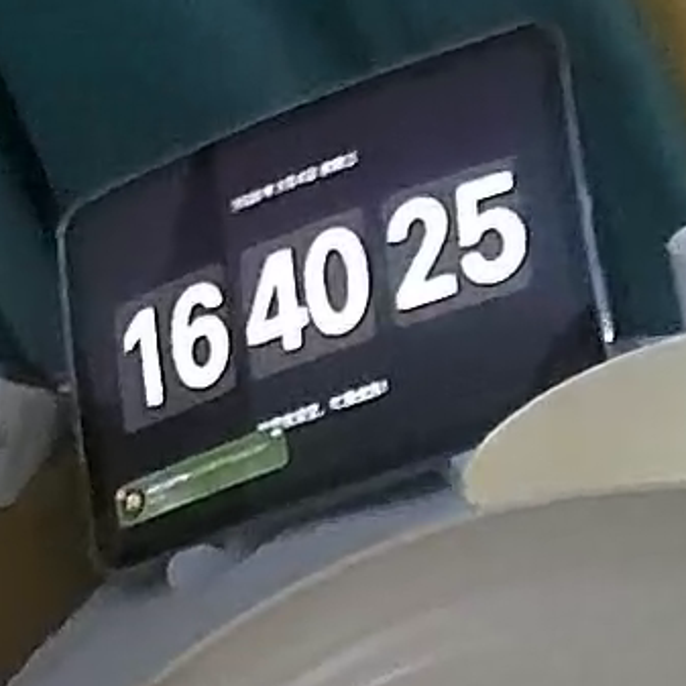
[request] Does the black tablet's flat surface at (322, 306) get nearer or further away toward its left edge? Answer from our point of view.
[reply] Further away.
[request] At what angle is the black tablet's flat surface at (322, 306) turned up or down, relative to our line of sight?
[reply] 13° up.
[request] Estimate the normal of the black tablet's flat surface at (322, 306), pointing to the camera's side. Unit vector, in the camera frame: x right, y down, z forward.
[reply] [-0.41, -0.17, -0.89]
